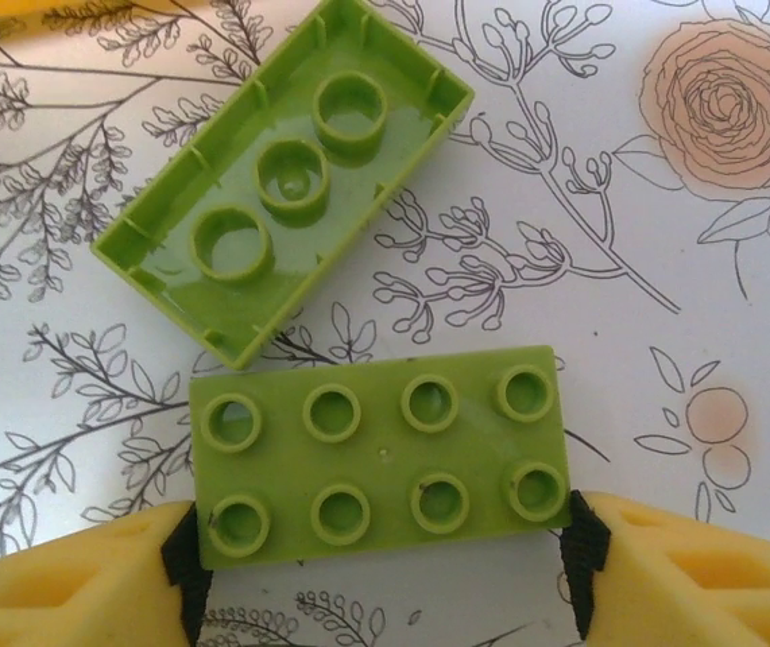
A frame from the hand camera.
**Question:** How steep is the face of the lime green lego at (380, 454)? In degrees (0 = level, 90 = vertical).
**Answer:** 1°

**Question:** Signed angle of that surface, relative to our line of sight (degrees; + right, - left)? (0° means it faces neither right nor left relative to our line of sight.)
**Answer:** 4

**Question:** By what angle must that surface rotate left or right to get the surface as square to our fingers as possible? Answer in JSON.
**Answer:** {"turn": "left", "degrees": 5}

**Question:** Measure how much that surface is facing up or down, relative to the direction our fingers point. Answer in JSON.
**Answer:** {"direction": "up", "degrees": 30}

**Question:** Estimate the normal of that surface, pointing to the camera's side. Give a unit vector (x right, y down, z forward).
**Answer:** x=0.08, y=-0.08, z=-0.99

